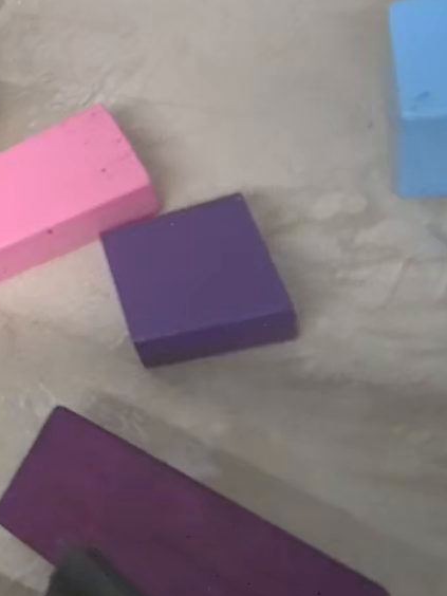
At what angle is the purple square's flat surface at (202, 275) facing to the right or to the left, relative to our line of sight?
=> Left by 7 degrees
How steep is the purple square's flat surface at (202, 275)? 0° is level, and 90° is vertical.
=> 1 degree
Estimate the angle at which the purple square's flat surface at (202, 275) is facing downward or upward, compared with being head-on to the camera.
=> Up by 27 degrees
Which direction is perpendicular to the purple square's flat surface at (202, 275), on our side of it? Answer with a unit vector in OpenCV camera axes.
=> x=-0.09, y=-0.42, z=-0.90
